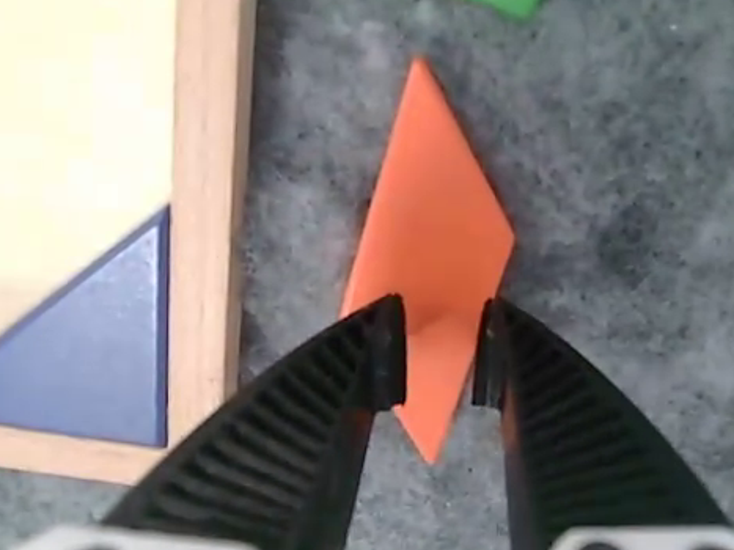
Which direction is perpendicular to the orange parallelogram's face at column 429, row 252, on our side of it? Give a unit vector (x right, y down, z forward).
(-0.15, 0.41, -0.90)
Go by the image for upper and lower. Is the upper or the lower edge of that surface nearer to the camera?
Upper.
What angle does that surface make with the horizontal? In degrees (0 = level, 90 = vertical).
2°.
